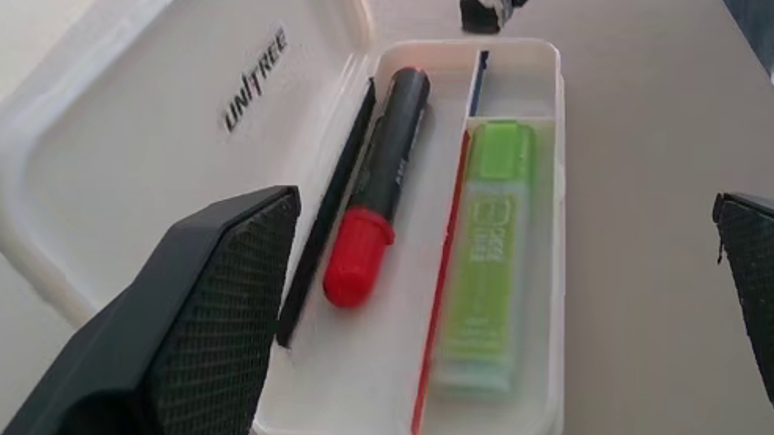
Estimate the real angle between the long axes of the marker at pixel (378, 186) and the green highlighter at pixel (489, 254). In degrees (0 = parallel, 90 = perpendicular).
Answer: 1 deg
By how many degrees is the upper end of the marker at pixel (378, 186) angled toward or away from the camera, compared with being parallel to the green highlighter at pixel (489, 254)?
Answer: 0 deg
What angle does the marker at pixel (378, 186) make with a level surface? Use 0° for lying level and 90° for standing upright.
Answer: 1 deg
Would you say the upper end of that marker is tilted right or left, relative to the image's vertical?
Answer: right
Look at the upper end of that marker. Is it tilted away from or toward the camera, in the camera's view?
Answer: away from the camera
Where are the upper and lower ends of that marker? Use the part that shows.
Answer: (415, 68) and (342, 307)
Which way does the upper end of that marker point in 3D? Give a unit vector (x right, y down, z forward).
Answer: [0.20, -0.73, 0.65]
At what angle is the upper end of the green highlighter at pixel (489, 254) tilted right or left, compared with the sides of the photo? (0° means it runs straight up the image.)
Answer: right by 7 deg
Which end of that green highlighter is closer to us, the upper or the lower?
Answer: the lower end
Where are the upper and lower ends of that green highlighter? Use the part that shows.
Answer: (506, 120) and (471, 394)
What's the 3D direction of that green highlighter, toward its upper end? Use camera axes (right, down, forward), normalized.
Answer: [0.21, -0.73, 0.65]
